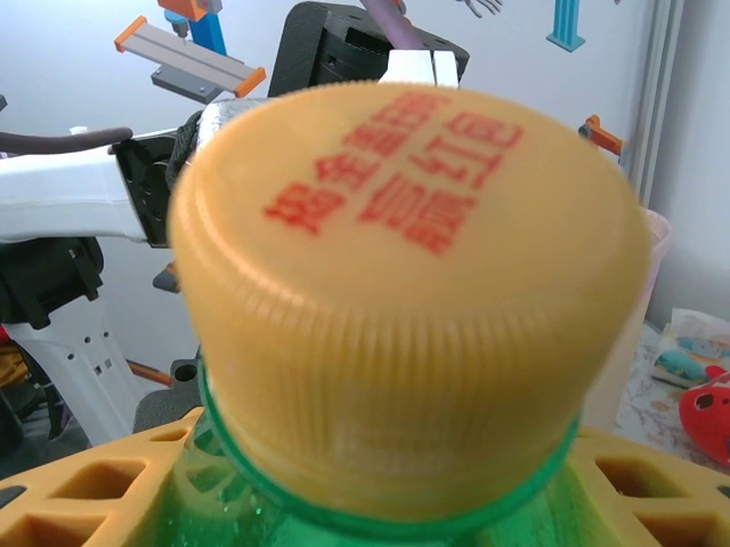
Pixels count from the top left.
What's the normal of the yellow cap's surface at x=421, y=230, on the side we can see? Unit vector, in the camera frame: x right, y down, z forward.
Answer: x=0.05, y=-0.55, z=-0.83
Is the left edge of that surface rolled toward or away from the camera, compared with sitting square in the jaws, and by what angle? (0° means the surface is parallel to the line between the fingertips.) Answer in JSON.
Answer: {"direction": "toward", "degrees": 3}
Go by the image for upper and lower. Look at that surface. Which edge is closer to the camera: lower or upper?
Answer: The lower edge
